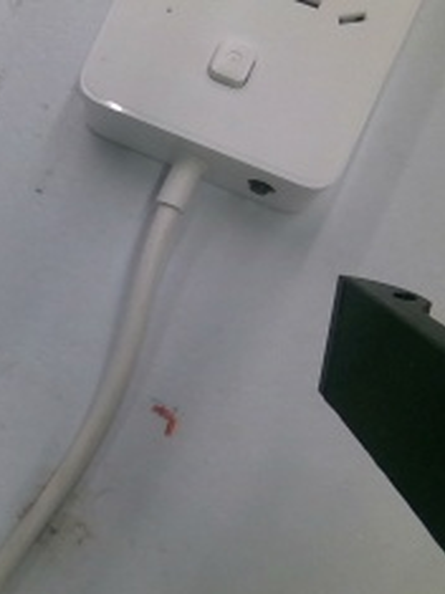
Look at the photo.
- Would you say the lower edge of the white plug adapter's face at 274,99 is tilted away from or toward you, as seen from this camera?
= toward
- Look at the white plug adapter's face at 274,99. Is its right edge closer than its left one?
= no
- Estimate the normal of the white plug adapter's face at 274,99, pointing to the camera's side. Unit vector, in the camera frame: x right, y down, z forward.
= (0.15, -0.10, -0.98)
